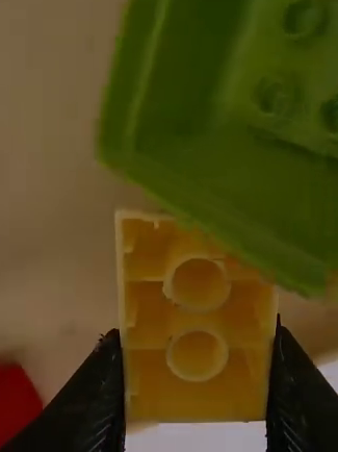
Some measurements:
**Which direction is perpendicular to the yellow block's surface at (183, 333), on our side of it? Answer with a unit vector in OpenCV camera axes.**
[-0.06, 0.10, -0.99]

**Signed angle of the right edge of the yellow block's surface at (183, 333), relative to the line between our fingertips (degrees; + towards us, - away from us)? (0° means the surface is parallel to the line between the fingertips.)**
1

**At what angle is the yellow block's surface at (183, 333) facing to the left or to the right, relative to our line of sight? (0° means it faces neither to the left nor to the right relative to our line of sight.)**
To the left by 1 degree.

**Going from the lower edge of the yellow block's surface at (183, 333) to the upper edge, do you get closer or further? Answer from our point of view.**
Closer.

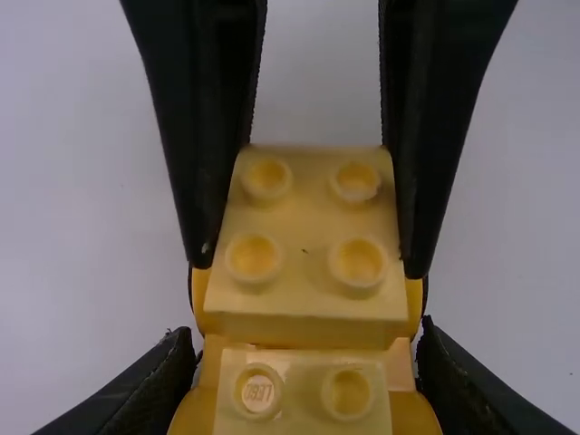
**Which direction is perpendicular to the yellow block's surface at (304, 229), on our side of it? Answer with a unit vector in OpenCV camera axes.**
[-0.08, -0.41, -0.91]

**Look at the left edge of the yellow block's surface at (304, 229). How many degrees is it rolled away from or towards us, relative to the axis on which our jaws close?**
Away from us by 3 degrees.

